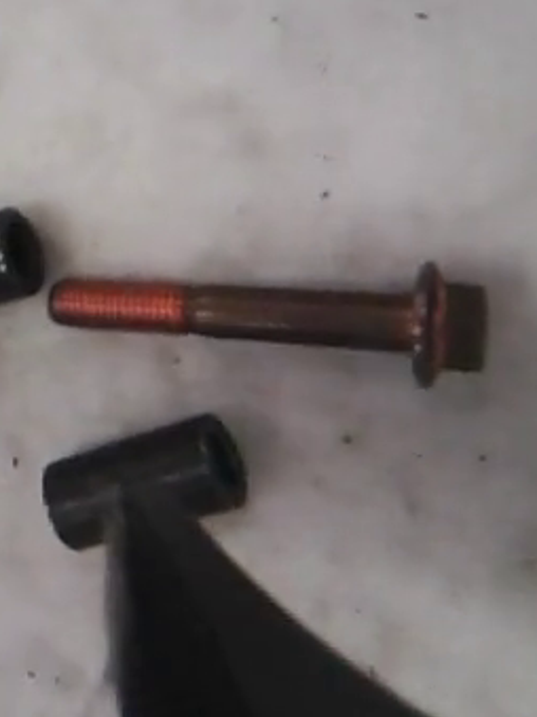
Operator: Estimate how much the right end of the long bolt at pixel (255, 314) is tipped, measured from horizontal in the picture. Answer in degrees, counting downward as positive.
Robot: 3
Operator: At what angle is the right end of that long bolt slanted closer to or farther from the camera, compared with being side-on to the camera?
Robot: closer by 14°
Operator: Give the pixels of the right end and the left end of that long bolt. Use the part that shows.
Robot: (487, 328) and (49, 302)
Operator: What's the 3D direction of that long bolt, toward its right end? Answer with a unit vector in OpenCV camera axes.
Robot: (0.97, 0.07, -0.23)
